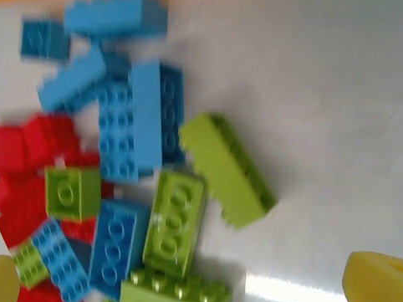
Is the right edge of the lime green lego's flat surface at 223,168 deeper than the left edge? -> no
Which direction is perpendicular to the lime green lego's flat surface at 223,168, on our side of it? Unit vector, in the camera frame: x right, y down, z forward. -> [-0.38, 0.05, -0.93]
